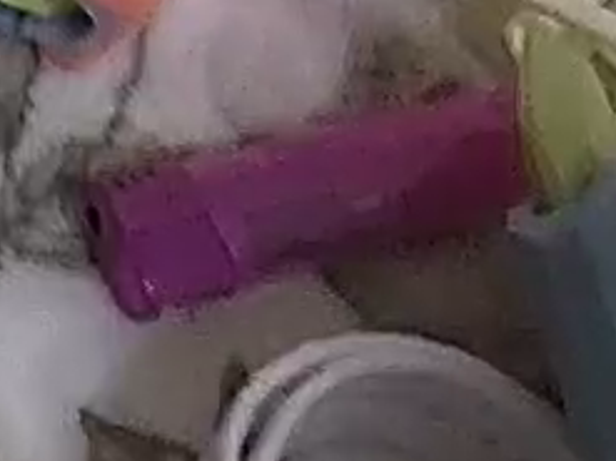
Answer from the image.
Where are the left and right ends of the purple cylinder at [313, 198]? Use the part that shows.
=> [92, 261] and [533, 140]
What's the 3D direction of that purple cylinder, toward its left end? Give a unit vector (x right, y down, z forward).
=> [-0.81, 0.24, -0.53]
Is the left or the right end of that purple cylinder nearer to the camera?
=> Left.
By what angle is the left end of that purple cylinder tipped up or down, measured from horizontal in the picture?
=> 15° down.
